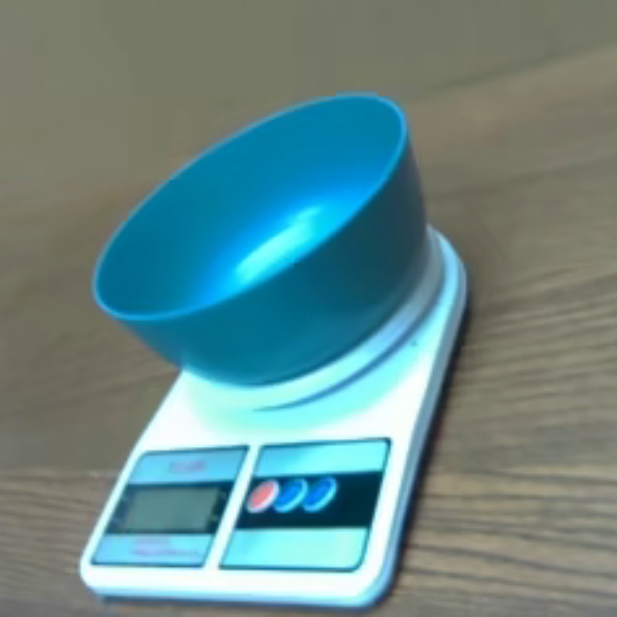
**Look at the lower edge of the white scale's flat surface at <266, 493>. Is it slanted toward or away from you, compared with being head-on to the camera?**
Toward.

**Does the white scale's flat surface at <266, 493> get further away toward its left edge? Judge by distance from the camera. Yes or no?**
Yes.

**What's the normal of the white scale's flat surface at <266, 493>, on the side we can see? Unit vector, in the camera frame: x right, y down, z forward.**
(-0.49, -0.64, -0.59)

